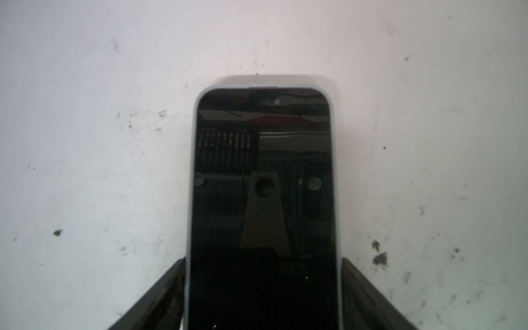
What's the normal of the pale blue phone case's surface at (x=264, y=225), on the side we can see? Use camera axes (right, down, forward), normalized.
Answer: x=0.00, y=-0.12, z=-0.99
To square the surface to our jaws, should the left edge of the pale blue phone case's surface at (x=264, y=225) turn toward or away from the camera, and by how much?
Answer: Turn it toward the camera by 1°
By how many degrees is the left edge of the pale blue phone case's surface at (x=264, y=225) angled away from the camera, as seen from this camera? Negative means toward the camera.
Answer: 0
